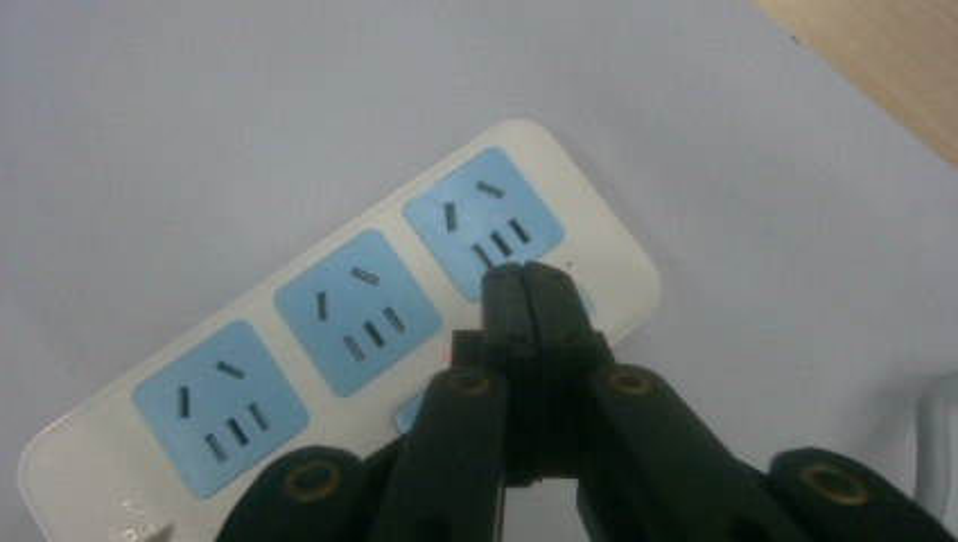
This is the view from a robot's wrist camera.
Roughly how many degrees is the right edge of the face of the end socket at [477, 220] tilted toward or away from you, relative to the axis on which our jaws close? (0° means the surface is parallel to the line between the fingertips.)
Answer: 3 degrees away from me
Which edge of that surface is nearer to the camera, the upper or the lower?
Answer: the lower edge
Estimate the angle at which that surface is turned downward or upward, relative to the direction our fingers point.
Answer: 28 degrees upward
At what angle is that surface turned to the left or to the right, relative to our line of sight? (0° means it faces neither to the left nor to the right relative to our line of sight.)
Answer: 4 degrees to the right
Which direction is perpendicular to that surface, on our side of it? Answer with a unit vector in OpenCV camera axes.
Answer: x=0.07, y=-0.18, z=-0.98
